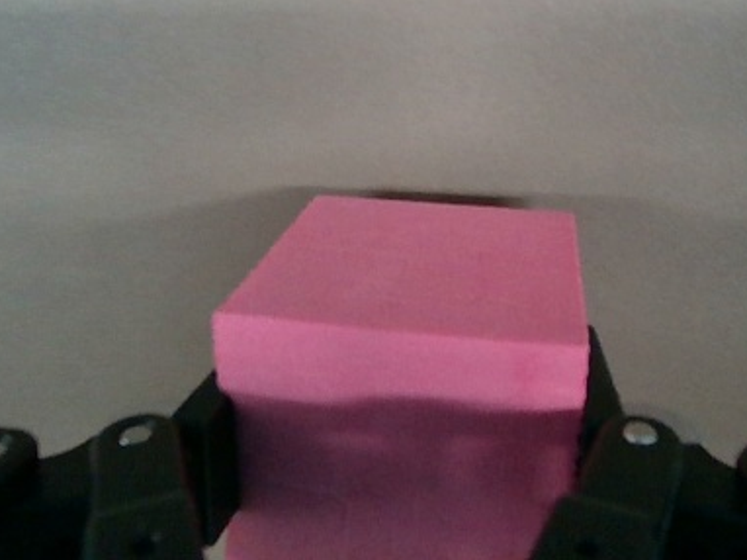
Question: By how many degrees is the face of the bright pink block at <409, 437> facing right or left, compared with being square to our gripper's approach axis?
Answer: 4 deg left

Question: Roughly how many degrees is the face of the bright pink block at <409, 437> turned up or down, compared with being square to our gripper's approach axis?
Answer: 9 deg down

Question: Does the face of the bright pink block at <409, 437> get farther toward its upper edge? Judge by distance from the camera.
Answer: No

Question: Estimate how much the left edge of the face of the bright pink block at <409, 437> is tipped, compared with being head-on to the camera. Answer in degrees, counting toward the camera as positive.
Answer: -10

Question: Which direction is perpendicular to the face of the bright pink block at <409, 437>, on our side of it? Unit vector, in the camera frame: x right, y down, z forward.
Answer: [-0.18, 0.45, -0.87]

